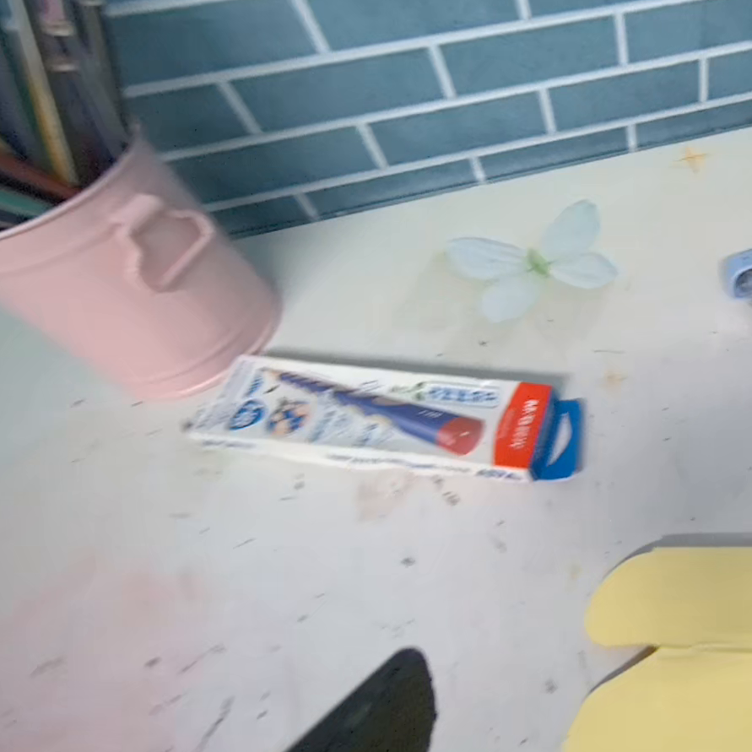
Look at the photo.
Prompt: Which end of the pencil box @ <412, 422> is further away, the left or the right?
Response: Left.

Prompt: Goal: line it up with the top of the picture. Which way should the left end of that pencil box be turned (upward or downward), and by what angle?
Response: Turn it 6° down.

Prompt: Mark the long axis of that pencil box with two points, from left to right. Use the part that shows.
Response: <192, 399> and <582, 441>

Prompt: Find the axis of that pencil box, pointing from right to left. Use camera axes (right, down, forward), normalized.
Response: (-0.83, -0.10, 0.55)

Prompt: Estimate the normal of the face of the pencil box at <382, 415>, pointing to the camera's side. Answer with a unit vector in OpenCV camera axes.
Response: (-0.40, -0.58, -0.71)

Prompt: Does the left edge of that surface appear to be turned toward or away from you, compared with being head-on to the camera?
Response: Away.

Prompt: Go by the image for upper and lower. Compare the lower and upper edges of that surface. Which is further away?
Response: Upper.

